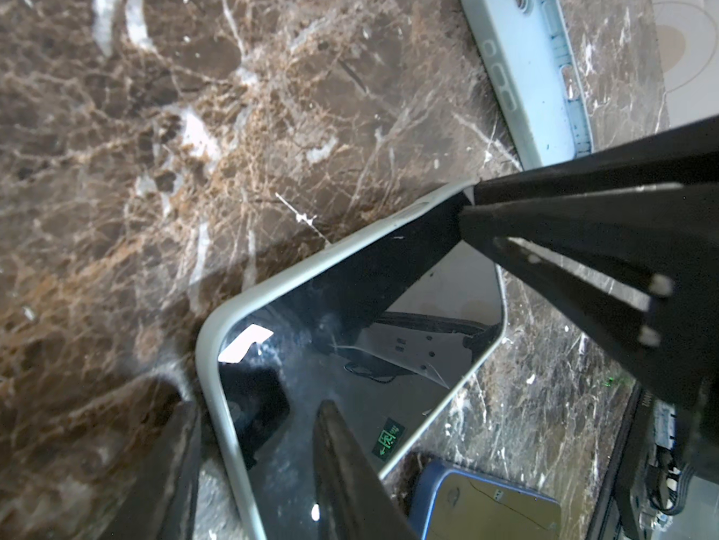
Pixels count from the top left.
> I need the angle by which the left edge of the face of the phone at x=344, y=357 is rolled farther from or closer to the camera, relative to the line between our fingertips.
Closer by 32 deg.
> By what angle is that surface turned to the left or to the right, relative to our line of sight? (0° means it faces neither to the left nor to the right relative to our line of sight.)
Right by 48 deg.
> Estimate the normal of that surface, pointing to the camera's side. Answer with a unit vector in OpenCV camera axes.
(0.75, 0.07, -0.66)
